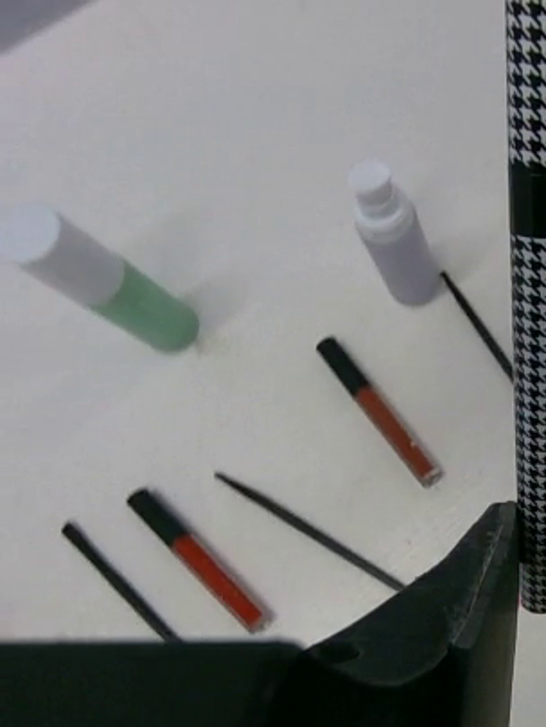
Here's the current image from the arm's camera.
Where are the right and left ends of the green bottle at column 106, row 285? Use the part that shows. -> column 191, row 343 and column 5, row 217
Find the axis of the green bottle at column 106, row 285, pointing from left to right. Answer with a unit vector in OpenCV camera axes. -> [0.40, 0.34, 0.85]
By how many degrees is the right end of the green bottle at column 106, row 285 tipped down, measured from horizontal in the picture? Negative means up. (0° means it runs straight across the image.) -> 34
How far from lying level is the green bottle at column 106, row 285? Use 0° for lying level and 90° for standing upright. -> 88 degrees
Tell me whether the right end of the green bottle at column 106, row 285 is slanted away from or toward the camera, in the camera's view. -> away from the camera
